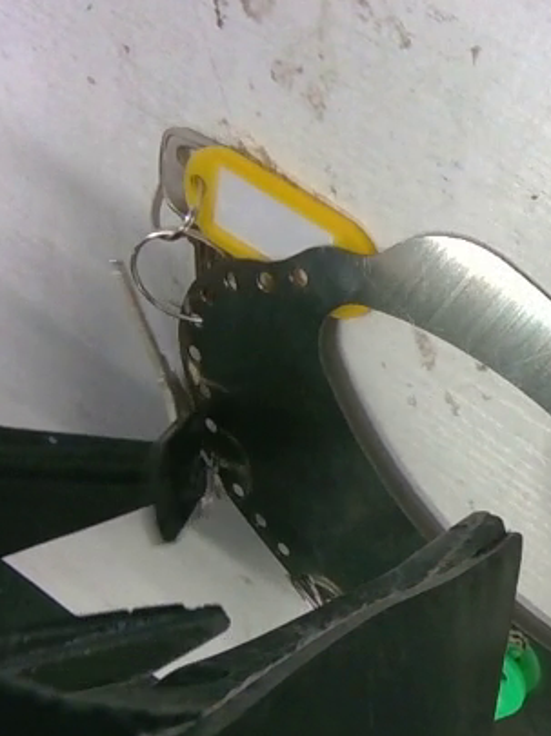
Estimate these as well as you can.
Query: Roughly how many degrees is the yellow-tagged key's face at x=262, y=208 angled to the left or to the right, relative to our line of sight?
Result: 49 degrees left
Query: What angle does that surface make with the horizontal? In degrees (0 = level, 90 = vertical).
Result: 1 degree
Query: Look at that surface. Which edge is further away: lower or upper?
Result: Lower
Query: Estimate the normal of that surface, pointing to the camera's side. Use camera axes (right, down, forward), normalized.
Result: (-0.71, 0.40, -0.57)
